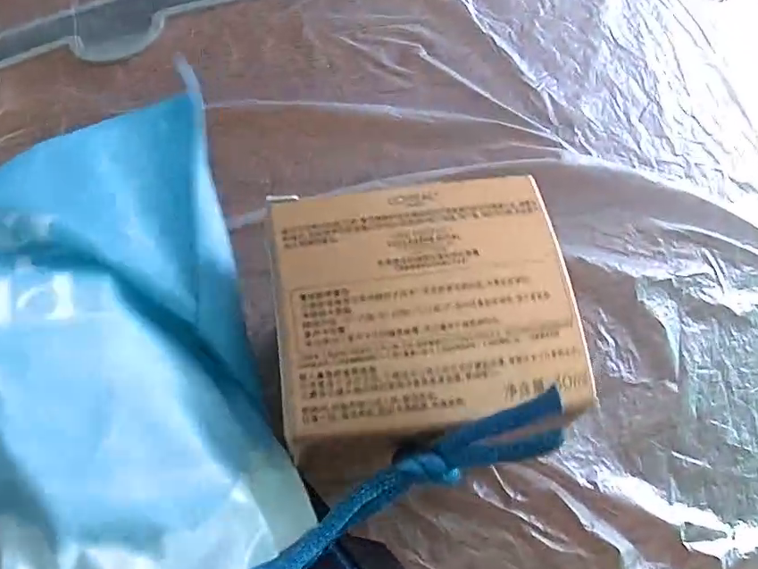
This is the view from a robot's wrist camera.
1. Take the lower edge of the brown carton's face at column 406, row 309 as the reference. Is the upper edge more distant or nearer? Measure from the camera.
more distant
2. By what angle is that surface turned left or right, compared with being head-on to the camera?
9° right
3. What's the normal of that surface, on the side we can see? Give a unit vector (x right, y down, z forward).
[0.09, -0.42, -0.90]
